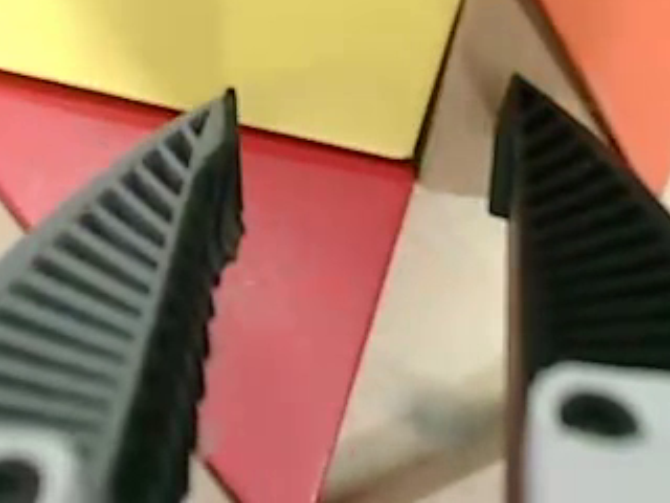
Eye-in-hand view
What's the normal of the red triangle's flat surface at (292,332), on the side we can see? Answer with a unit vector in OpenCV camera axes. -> [0.04, 0.58, -0.81]
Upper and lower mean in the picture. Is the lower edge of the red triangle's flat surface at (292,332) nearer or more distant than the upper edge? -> more distant
